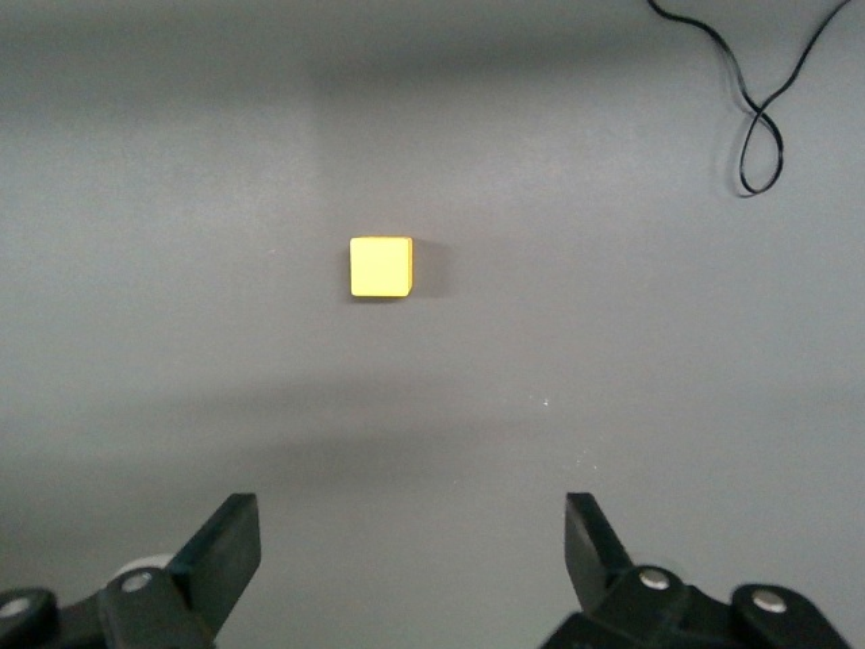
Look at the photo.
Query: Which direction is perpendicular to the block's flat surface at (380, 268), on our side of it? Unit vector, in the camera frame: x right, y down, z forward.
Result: [0.01, 0.15, -0.99]
